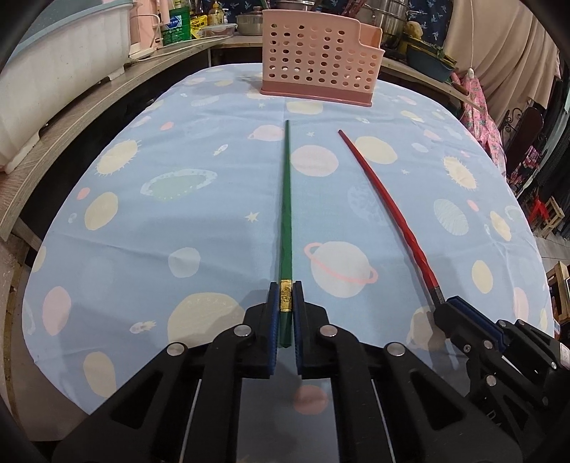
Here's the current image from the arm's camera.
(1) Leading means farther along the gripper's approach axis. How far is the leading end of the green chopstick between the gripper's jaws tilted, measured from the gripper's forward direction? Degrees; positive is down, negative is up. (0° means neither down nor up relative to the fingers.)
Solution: -39
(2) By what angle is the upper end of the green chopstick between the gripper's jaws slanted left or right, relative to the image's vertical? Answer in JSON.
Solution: {"direction": "right", "degrees": 1}
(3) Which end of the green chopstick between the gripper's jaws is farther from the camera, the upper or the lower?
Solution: the upper end
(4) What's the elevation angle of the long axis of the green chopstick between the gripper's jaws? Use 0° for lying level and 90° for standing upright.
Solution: 2 degrees
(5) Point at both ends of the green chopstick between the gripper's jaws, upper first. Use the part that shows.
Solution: (287, 120) and (285, 347)
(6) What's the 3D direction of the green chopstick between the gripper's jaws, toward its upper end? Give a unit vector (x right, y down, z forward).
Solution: [0.01, -0.82, 0.58]
